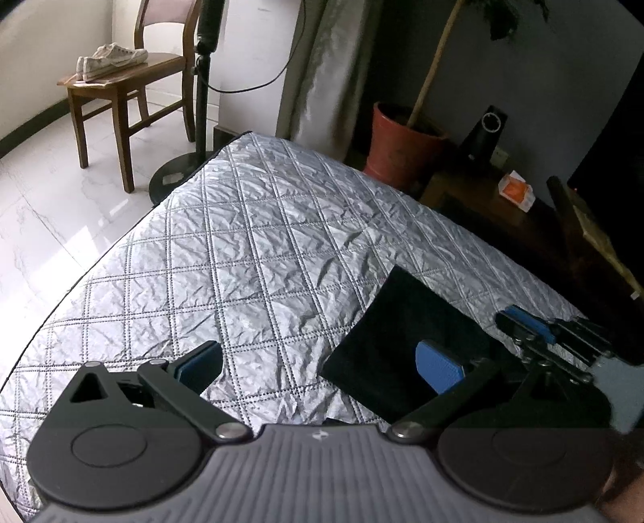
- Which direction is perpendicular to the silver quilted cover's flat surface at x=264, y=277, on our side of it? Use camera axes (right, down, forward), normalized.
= (0.22, -0.61, -0.76)
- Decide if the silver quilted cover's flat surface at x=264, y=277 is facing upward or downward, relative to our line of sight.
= up
